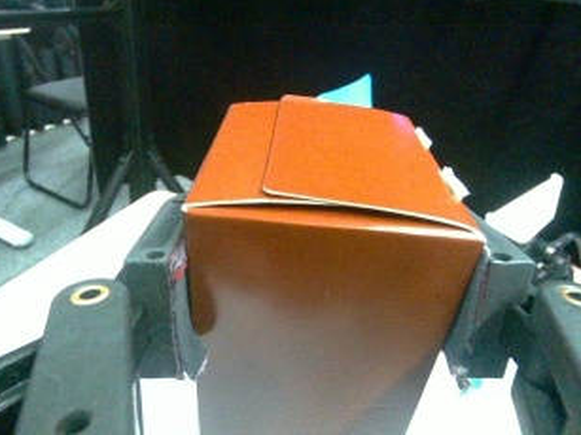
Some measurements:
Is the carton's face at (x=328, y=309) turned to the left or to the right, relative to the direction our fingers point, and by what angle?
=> 3° left.
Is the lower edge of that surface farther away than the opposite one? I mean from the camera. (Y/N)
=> Y
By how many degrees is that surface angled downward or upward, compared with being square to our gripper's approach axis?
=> 10° down.
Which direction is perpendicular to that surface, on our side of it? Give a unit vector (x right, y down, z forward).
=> x=0.00, y=0.50, z=-0.87
